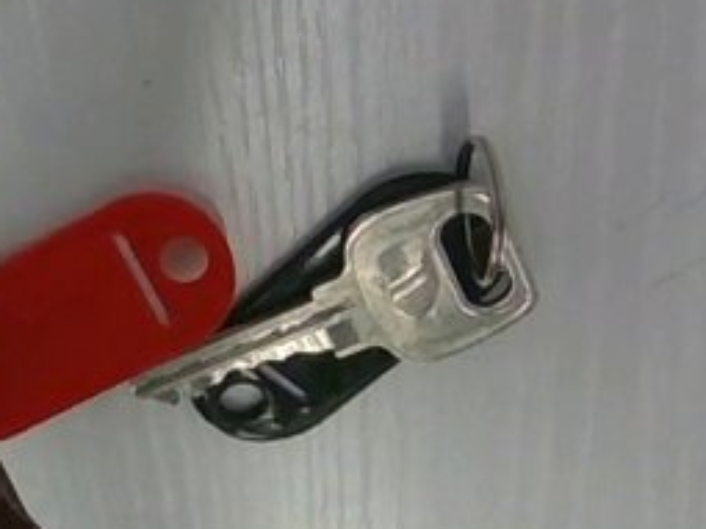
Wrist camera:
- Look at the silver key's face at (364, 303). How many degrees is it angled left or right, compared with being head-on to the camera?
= 8 degrees right
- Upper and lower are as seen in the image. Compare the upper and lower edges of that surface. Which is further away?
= The lower edge
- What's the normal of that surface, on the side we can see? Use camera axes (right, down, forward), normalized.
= [0.11, 0.45, -0.88]
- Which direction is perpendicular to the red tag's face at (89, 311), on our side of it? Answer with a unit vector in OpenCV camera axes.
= [0.18, 0.38, -0.91]
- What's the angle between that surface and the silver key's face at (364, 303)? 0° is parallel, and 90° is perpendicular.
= 6 degrees
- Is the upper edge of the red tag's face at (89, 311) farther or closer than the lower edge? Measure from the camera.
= Closer
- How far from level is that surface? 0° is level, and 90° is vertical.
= 8 degrees
